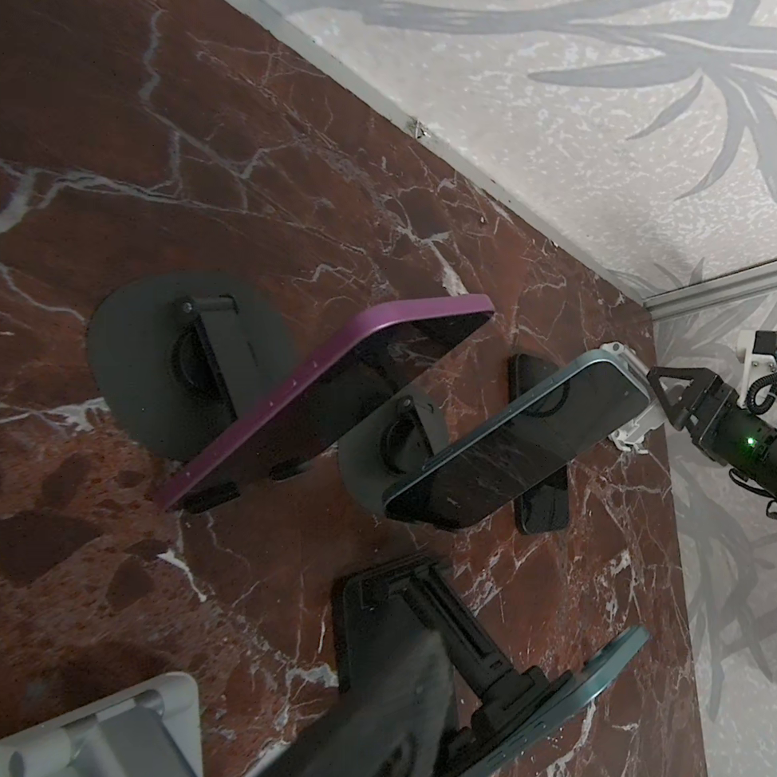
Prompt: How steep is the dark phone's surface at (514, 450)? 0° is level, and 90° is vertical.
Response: 67°

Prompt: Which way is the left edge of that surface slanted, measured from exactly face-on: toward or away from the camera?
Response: toward

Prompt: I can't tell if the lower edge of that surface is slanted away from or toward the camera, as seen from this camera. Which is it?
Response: away

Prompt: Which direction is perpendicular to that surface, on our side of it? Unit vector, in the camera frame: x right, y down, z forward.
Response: x=0.12, y=0.77, z=-0.63

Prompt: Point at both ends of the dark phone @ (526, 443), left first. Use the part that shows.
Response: (397, 530) and (637, 368)

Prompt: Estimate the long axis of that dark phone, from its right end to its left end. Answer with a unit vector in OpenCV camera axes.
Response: x=-0.70, y=0.51, z=0.49

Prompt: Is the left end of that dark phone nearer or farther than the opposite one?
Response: farther

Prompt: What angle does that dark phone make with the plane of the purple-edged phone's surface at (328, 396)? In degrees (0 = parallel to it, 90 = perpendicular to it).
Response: 1°

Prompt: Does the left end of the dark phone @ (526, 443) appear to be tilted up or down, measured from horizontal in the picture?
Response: down

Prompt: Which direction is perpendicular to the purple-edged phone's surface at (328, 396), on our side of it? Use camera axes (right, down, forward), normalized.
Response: x=0.46, y=0.86, z=-0.23

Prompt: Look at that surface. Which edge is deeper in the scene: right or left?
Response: right

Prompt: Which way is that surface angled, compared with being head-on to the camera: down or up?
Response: down

